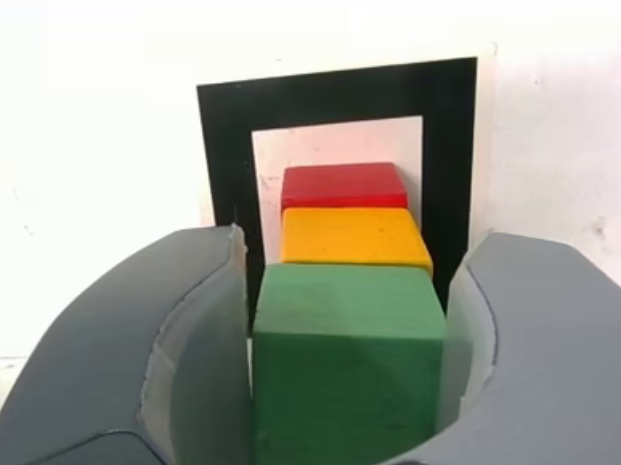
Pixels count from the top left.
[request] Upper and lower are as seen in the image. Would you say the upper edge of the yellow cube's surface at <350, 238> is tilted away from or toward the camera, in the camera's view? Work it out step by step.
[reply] Normal (right, down, forward): (-0.02, -0.93, -0.36)
Result: away
